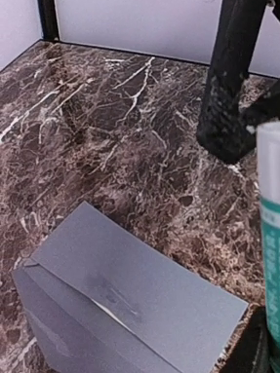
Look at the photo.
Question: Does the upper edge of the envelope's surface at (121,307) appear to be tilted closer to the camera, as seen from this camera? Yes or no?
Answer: No

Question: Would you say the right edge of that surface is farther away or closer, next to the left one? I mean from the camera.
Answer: Closer

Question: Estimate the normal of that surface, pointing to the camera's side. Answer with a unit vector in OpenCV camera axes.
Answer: (-0.15, -0.62, -0.77)

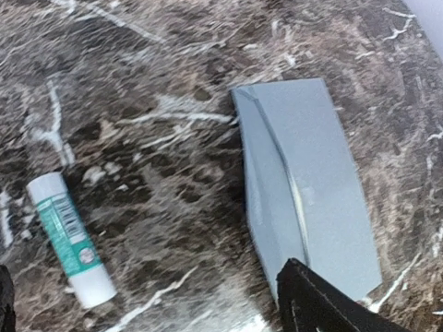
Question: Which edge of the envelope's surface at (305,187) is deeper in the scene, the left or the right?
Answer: The right edge

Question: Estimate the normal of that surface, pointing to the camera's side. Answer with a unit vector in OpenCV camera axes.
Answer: (0.39, -0.24, -0.89)

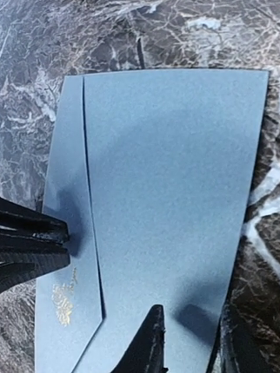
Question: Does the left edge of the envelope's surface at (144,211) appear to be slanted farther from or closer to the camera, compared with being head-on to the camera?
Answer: Farther from the camera

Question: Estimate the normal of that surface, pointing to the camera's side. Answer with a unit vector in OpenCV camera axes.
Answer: (-0.62, -0.05, -0.79)

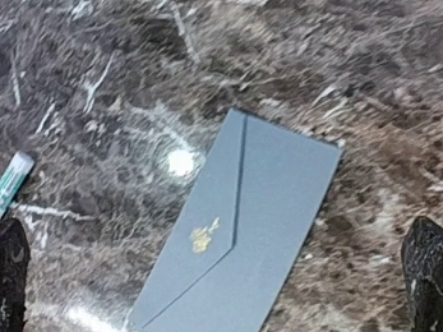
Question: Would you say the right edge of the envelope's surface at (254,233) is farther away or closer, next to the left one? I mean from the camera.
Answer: Closer

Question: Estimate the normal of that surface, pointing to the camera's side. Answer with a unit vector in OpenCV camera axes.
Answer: (-0.34, -0.18, -0.92)

